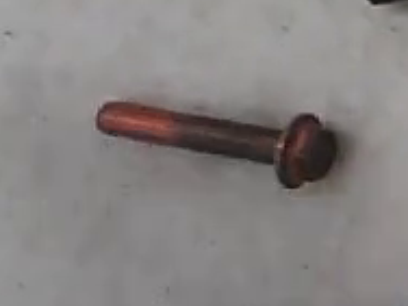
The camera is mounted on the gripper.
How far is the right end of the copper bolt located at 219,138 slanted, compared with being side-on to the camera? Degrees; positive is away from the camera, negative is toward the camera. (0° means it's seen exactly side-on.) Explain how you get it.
Ends: right 335,158; left 96,116
Axis, left to right (right, down, forward): x=0.82, y=0.19, z=-0.53
Result: -32
